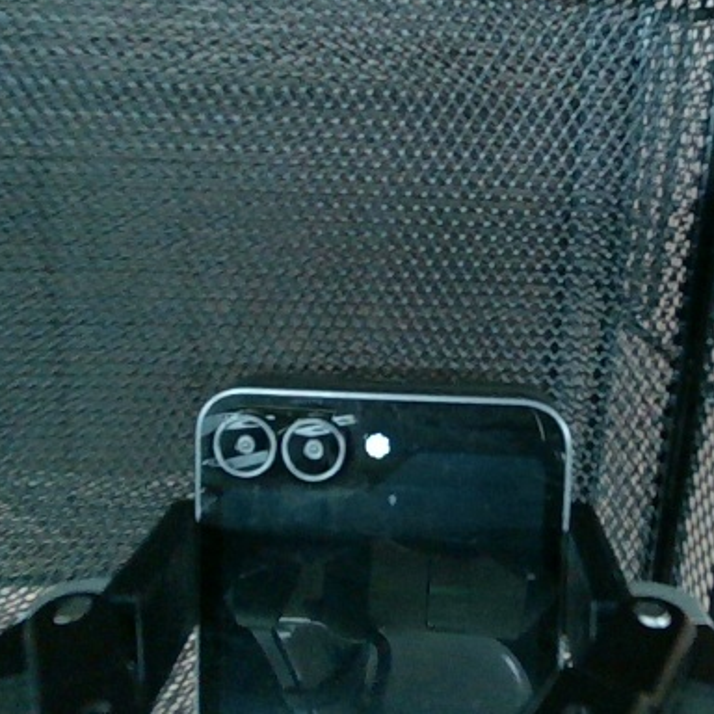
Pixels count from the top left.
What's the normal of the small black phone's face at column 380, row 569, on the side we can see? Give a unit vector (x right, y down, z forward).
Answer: x=-0.09, y=0.21, z=-0.97
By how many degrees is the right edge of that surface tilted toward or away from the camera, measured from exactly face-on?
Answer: Toward the camera by 3°
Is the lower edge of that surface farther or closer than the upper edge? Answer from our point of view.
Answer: Farther
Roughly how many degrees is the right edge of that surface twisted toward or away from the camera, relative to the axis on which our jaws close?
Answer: Away from the camera by 1°
